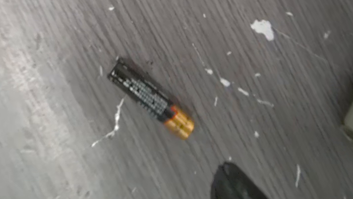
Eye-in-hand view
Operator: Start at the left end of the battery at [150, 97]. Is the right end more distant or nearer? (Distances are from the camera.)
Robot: more distant
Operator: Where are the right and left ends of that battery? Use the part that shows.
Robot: [191, 133] and [113, 64]
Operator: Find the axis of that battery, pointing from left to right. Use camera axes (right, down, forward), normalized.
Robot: (0.75, 0.59, 0.29)
